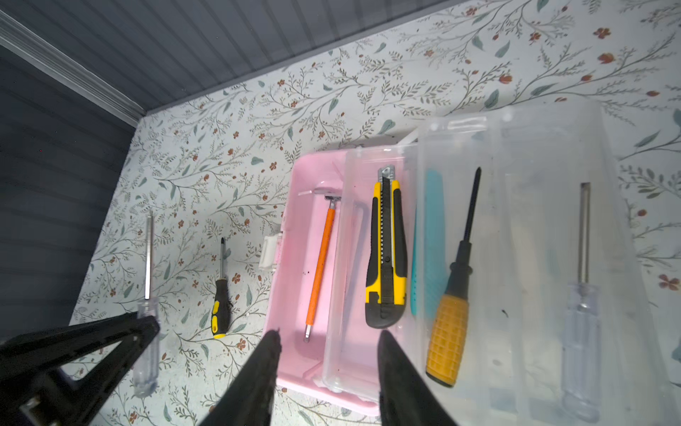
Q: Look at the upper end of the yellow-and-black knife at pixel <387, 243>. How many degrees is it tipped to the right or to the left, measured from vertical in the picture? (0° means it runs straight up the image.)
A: 0°
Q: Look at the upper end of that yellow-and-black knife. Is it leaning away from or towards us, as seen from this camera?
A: away
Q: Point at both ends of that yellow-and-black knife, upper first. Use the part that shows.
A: <387, 164> and <386, 329>
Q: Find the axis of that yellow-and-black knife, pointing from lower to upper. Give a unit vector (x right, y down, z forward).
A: [0.08, -0.93, 0.37]
